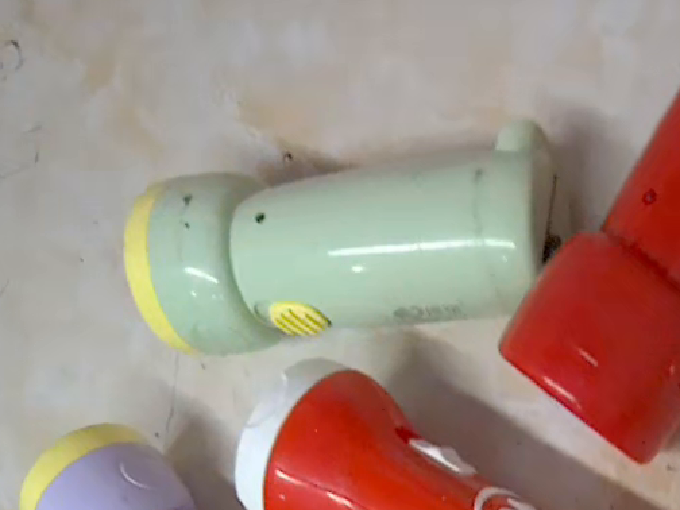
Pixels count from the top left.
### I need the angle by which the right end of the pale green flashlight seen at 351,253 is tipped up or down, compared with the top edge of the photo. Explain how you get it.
Ends: right 560,223; left 131,286
Result: Up by 8 degrees

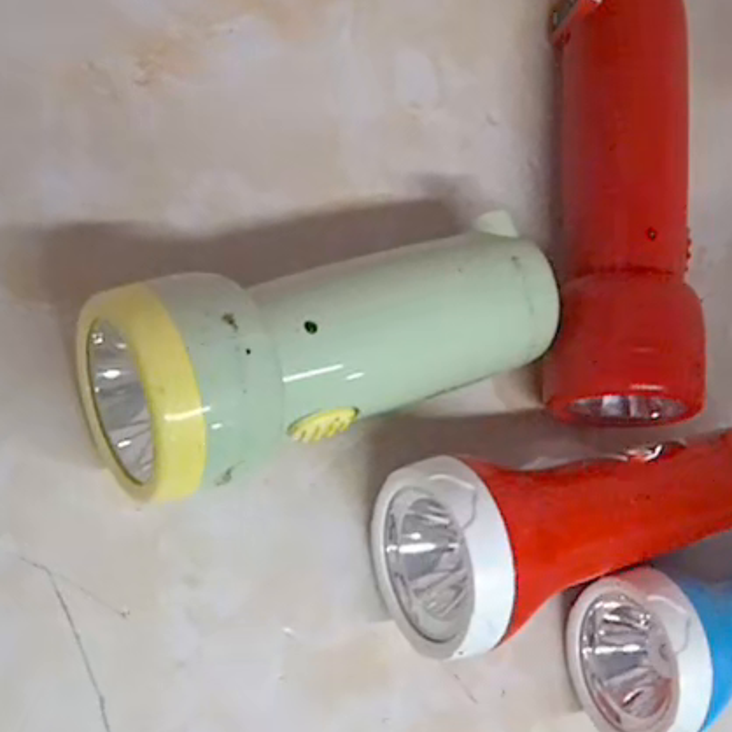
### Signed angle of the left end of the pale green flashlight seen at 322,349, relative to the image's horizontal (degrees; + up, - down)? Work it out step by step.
Ends: left 84,416; right 554,284
Result: -16

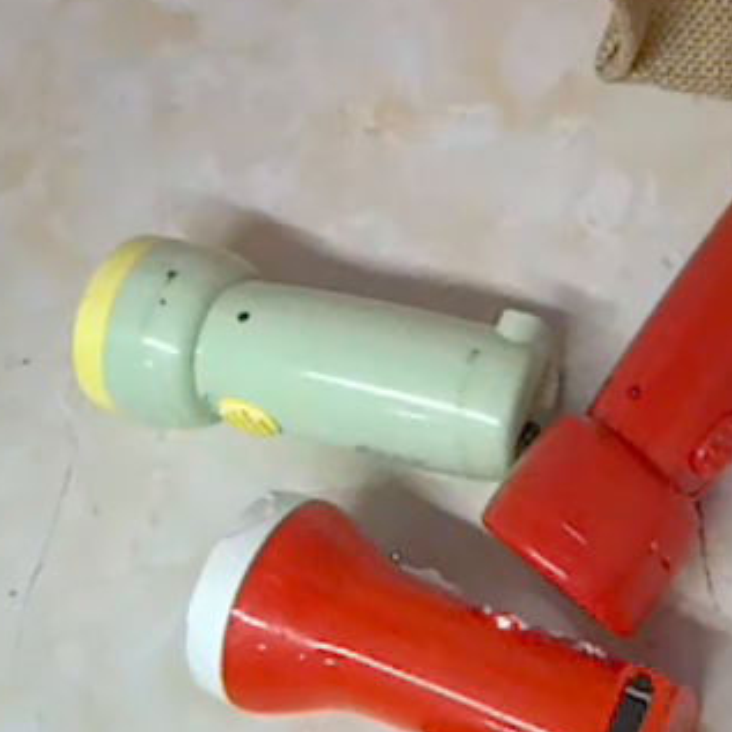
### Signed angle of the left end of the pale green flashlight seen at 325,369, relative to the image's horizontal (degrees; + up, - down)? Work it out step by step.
Ends: left 78,314; right 553,419
Result: 13

